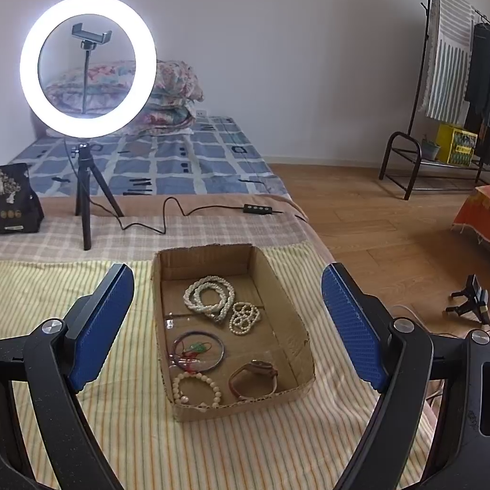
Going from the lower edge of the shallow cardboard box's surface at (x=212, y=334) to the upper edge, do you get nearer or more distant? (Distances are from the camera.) more distant
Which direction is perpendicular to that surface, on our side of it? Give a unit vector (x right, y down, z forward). x=0.10, y=-0.80, z=-0.60
